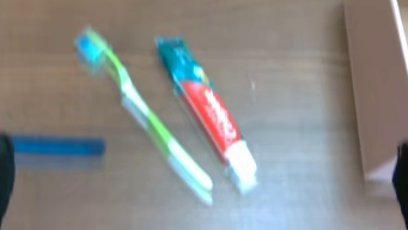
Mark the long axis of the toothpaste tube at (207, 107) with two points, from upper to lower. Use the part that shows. (163, 35) and (255, 186)
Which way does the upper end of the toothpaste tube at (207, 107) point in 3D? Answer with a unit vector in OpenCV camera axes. x=-0.49, y=-0.81, z=0.32
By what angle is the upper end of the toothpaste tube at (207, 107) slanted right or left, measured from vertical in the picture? Left by 31°.
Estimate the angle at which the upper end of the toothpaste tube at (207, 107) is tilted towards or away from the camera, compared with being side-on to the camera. Away by 20°.
